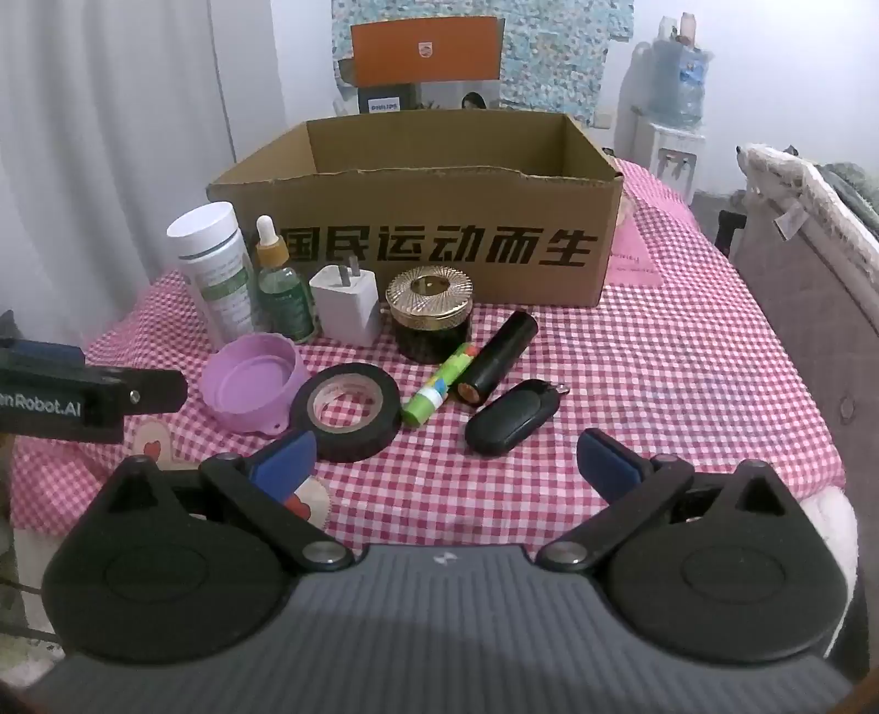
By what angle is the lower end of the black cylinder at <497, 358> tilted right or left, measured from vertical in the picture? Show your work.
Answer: Ends: lower <463, 401>; upper <529, 314>
Result: left by 37°
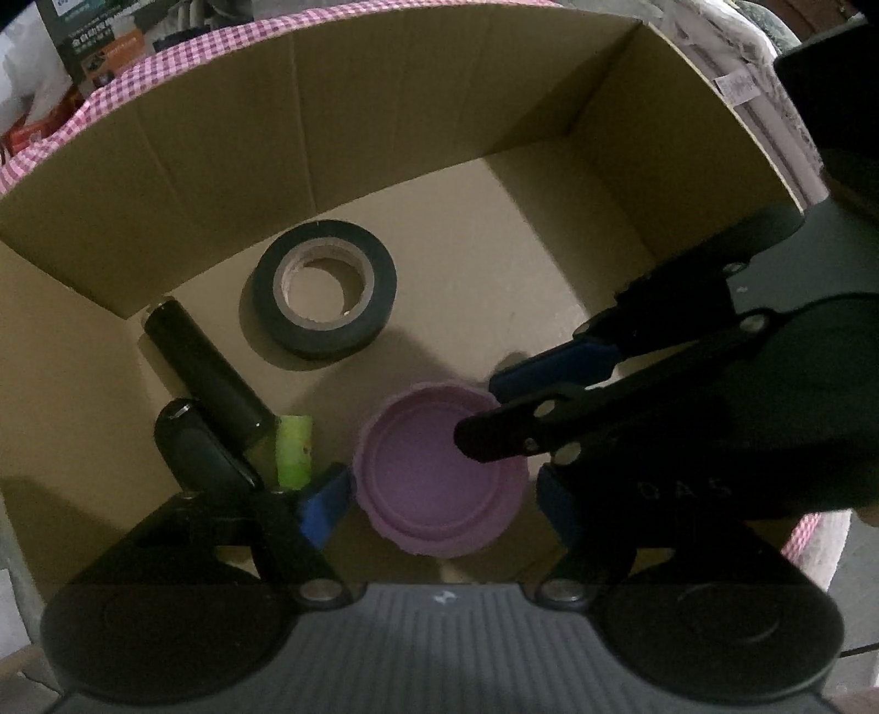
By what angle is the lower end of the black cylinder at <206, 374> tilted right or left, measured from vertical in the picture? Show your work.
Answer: Ends: lower <260, 438>; upper <157, 306>
Result: right by 38°
